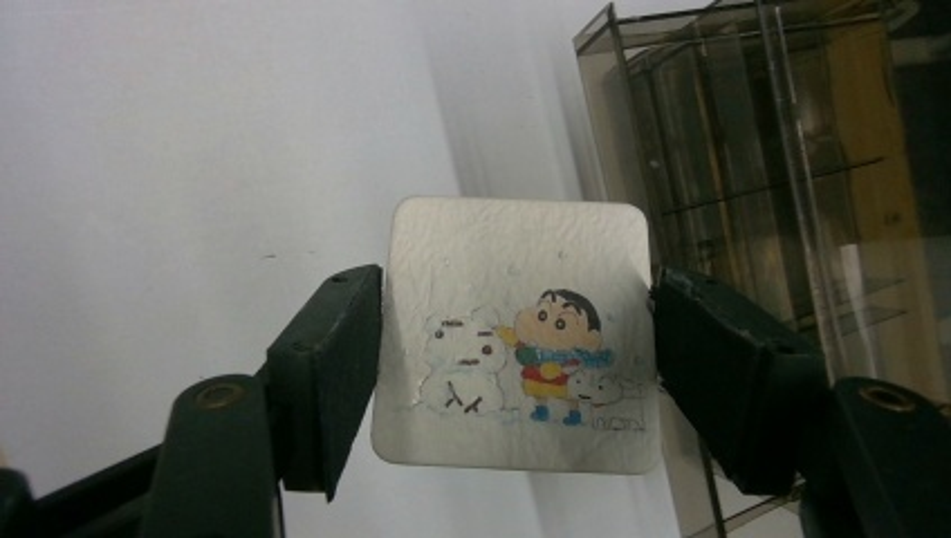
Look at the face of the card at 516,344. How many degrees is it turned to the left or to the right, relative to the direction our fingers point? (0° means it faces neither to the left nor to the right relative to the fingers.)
2 degrees left
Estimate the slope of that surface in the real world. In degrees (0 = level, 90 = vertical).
22 degrees
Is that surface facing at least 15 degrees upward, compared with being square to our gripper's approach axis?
Yes
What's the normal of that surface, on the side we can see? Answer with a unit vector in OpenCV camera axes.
(-0.03, -0.22, -0.97)
